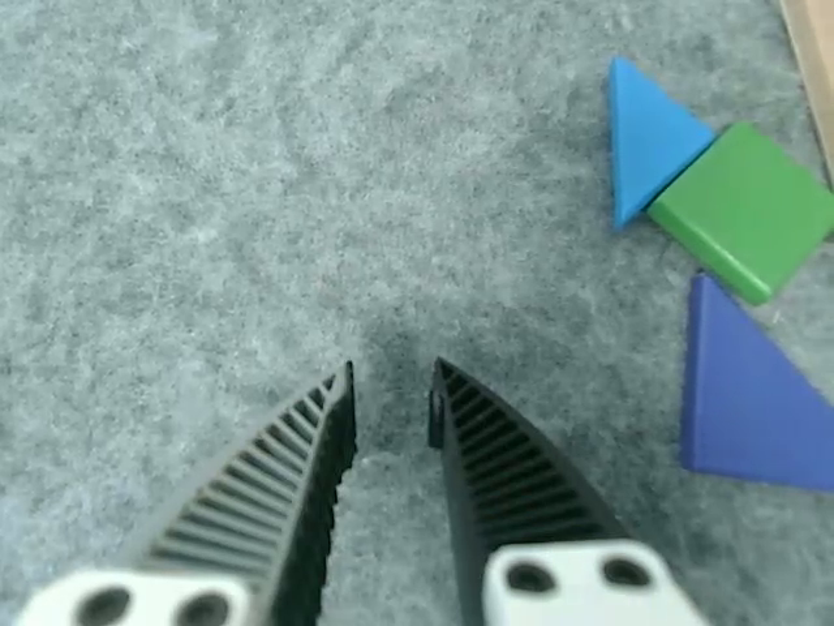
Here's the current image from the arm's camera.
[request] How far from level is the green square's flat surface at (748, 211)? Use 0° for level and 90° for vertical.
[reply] 5 degrees
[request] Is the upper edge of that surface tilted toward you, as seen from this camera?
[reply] No
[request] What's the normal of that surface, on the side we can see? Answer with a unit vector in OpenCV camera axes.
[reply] [0.00, -0.26, -0.97]
